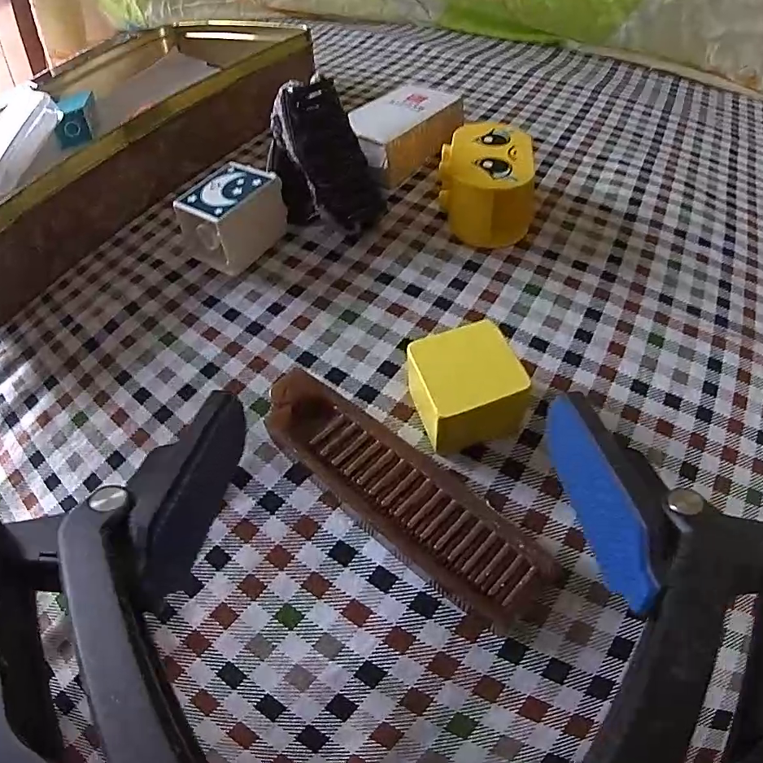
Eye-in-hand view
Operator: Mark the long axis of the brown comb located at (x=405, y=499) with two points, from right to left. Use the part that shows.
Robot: (x=544, y=602) and (x=274, y=384)
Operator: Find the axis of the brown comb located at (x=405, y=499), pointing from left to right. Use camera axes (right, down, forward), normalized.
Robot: [0.72, 0.55, -0.42]
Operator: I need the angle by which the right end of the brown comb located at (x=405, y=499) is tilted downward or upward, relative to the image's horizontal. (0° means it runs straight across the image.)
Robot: 39° down
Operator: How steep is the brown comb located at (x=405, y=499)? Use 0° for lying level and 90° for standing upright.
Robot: 1°
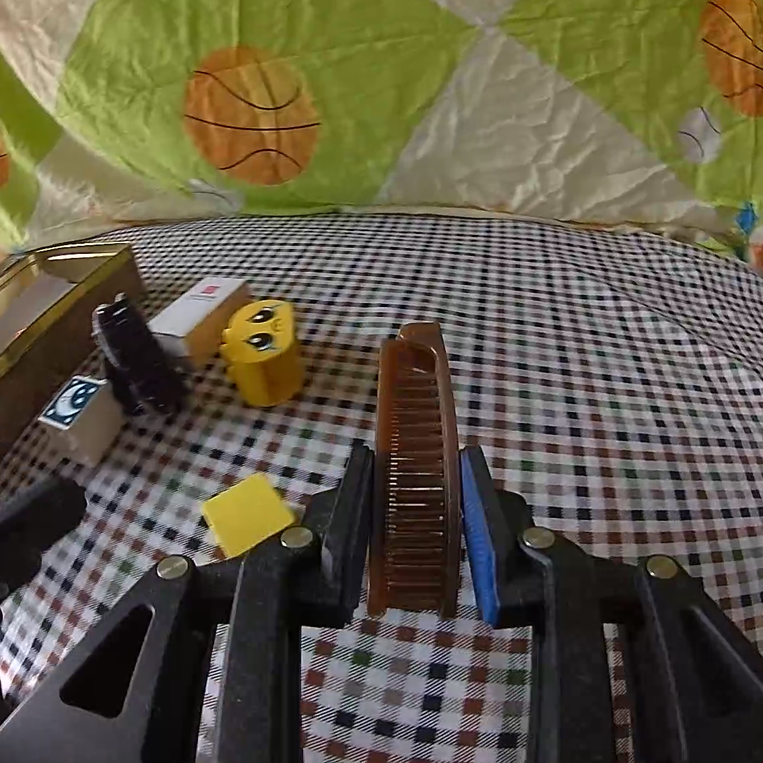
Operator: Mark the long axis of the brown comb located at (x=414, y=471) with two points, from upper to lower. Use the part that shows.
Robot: (x=413, y=321) and (x=414, y=618)
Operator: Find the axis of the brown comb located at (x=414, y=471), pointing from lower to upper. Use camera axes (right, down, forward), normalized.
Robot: [0.04, -0.84, 0.53]
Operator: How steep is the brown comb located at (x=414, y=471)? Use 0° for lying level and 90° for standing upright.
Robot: 15°
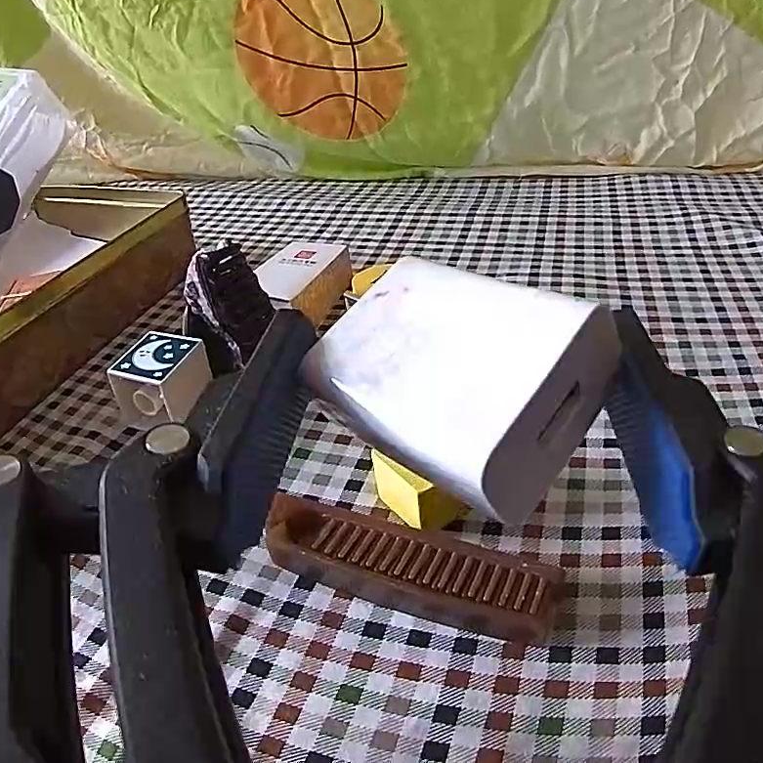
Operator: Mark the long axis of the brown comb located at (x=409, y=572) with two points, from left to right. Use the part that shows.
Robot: (x=265, y=521) and (x=557, y=608)
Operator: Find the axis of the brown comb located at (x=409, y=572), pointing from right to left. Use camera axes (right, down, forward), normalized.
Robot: [-0.88, -0.19, 0.42]
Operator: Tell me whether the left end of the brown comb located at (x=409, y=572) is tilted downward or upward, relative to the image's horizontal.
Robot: up
